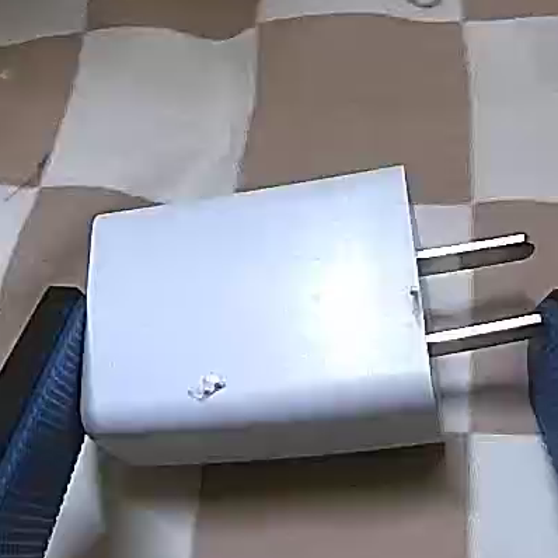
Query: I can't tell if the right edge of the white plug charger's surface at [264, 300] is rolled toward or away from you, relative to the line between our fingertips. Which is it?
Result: Toward me
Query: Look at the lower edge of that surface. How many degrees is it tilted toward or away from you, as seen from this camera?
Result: Toward me by 27°
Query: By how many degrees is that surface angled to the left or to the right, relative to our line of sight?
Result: To the left by 15°
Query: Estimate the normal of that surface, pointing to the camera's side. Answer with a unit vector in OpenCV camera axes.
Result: x=-0.23, y=-0.46, z=-0.86
